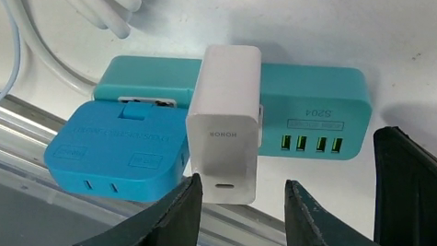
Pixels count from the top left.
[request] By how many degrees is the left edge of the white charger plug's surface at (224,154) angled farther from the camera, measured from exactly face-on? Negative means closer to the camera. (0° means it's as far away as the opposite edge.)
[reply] 7
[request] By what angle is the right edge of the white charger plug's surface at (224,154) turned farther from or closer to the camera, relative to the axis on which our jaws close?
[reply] 0 degrees
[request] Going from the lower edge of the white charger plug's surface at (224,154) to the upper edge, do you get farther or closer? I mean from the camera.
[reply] closer
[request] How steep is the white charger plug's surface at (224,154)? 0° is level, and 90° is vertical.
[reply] 3 degrees
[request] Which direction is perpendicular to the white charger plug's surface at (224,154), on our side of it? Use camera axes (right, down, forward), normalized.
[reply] (-0.10, 0.59, -0.80)
